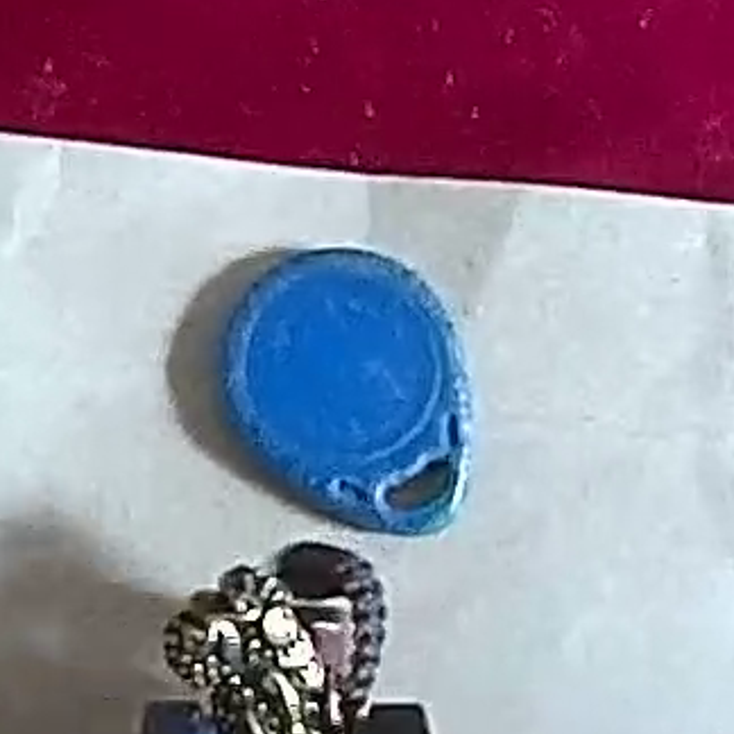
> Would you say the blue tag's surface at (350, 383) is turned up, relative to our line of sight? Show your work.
Normal (right, down, forward): x=0.07, y=-0.26, z=-0.96
Result: Yes
